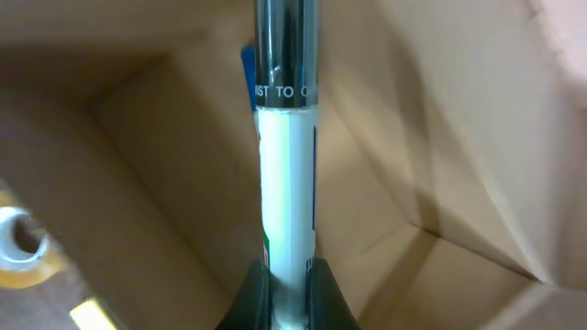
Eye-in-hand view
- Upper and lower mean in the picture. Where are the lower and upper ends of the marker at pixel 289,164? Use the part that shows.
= 288,328 and 289,0
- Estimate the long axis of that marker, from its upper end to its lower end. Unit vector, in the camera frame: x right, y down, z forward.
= (-0.01, 0.97, 0.25)
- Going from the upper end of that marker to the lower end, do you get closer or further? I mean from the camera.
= Further
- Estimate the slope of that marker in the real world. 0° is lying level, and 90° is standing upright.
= 11°
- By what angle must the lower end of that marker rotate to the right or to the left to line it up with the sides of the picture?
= 0°
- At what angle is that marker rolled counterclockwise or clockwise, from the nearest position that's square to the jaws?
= 0°
